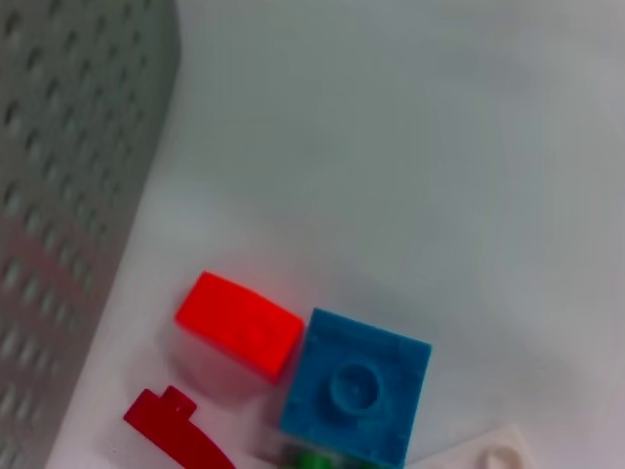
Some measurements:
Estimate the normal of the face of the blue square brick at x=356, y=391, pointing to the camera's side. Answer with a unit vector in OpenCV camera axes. x=0.00, y=-0.32, z=-0.95
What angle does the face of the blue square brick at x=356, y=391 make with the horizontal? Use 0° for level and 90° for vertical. 2 degrees
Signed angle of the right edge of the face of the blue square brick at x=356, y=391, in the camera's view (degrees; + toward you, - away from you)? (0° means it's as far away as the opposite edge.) -3
